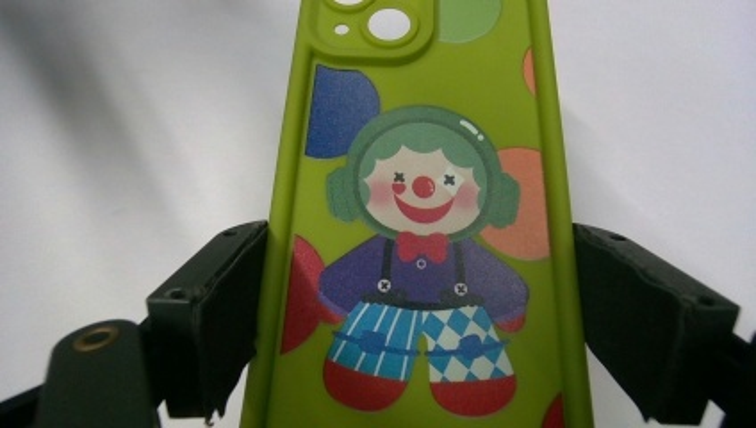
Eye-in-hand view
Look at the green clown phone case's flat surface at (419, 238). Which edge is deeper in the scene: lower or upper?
Upper

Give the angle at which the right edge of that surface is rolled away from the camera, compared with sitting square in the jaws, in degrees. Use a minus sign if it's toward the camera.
-2

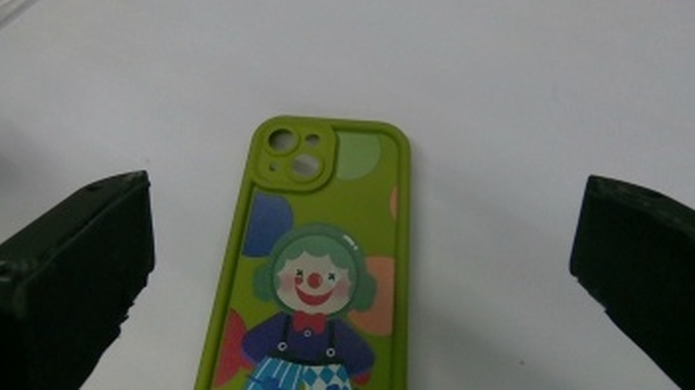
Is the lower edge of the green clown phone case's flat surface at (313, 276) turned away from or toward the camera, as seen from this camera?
Toward

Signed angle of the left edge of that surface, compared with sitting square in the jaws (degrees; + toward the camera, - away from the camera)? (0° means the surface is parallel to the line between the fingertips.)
-3

